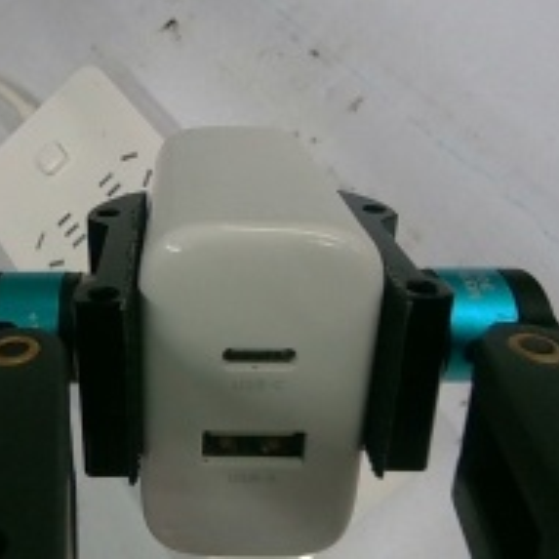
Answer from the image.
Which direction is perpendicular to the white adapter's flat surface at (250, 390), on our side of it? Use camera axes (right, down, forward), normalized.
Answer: x=0.14, y=0.40, z=-0.90
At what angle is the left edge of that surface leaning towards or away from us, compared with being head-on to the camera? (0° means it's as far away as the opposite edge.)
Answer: towards by 7°
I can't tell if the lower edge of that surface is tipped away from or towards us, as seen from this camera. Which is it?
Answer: away
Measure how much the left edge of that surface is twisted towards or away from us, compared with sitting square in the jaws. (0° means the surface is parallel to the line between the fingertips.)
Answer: away by 1°
